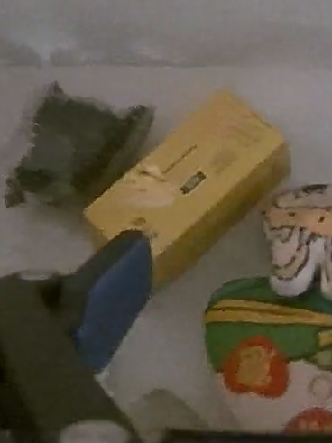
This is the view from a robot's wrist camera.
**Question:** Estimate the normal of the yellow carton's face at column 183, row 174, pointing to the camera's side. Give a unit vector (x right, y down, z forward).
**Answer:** x=-0.22, y=-0.31, z=-0.92

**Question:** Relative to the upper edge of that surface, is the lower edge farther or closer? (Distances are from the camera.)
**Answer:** closer

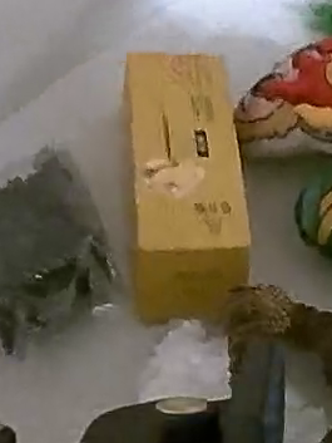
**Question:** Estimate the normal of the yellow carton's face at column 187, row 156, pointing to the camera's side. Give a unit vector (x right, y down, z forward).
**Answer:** x=0.09, y=-0.52, z=-0.85

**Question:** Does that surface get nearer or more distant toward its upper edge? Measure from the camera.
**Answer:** more distant

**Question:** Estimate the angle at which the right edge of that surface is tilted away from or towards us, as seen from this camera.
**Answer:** 8 degrees away from us

